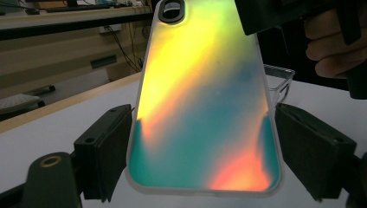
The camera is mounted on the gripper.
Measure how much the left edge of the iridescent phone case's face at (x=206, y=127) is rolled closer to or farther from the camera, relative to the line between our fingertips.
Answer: Farther by 2 degrees
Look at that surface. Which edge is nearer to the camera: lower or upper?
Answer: Lower
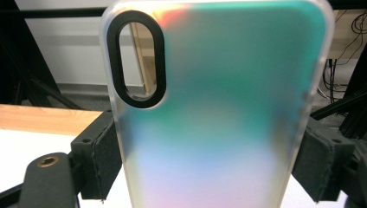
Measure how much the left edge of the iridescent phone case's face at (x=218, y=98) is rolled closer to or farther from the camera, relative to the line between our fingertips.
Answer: Farther by 2 degrees
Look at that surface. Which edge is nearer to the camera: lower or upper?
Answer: Upper
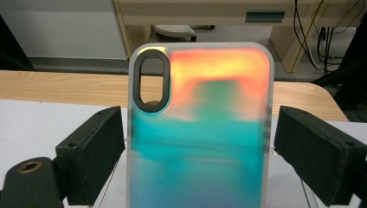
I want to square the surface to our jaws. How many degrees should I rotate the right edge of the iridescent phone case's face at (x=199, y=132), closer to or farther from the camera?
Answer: Turn it farther from the camera by 2 degrees
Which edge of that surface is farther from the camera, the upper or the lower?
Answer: Lower
